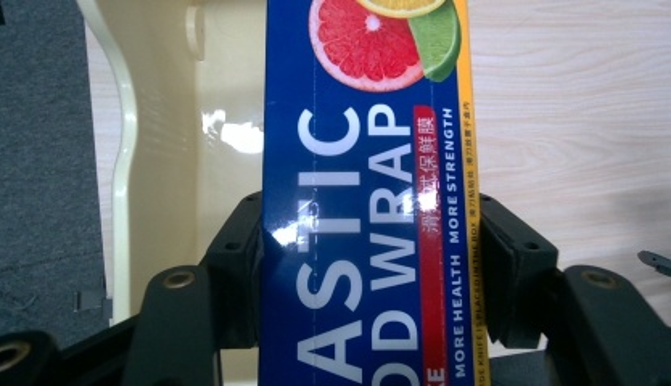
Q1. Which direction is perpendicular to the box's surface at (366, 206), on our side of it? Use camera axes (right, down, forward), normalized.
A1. [0.04, -0.14, -0.99]

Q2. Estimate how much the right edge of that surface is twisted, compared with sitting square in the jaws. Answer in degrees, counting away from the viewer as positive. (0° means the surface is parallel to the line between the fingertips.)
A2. 1

